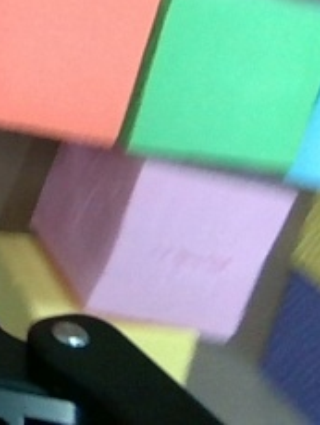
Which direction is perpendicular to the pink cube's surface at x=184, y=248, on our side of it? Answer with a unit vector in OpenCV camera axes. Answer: [0.43, 0.48, -0.77]
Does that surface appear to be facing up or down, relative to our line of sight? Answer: down
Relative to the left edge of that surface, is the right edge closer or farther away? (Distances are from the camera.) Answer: farther away
